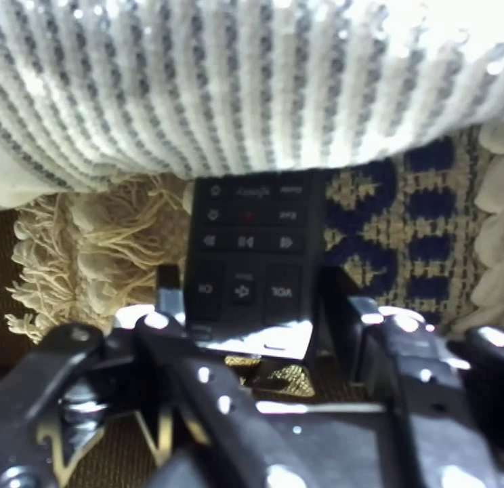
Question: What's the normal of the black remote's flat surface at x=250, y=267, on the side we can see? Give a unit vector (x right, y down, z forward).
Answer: [-0.06, -0.21, -0.98]

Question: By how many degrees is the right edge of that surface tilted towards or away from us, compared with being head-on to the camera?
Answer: 4° towards

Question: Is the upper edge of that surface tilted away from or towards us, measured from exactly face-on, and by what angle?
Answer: 10° away

